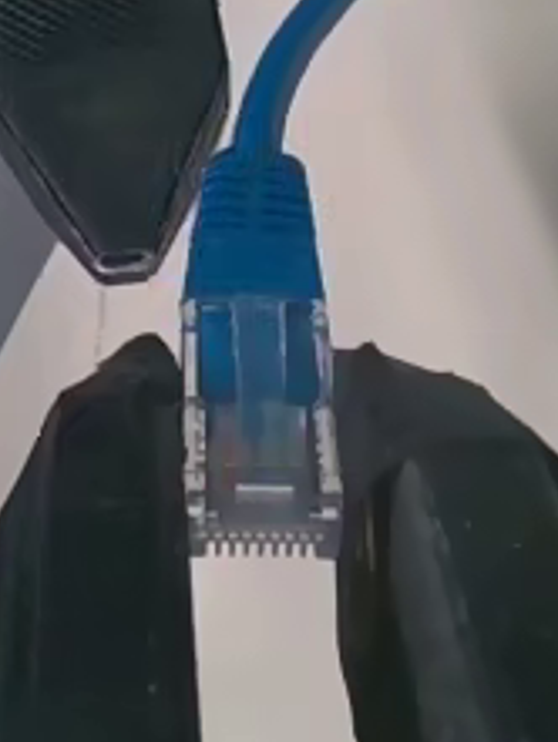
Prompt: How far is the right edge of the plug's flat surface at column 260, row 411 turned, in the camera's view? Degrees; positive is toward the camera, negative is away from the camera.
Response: -3

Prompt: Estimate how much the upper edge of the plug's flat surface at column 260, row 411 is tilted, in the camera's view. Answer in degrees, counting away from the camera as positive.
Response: 31

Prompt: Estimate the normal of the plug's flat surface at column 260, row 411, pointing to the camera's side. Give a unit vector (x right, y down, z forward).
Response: [0.06, -0.54, -0.84]

